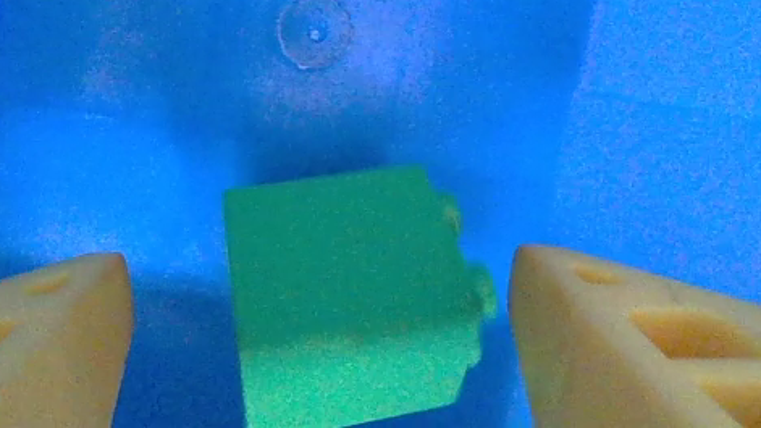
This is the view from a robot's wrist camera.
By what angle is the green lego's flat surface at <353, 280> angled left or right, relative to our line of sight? 5° right
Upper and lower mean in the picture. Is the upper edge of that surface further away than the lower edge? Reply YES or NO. YES
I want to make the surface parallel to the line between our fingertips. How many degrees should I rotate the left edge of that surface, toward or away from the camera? Turn it 3° away from the camera
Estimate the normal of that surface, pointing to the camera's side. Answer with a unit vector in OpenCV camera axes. (0.11, -0.48, -0.87)
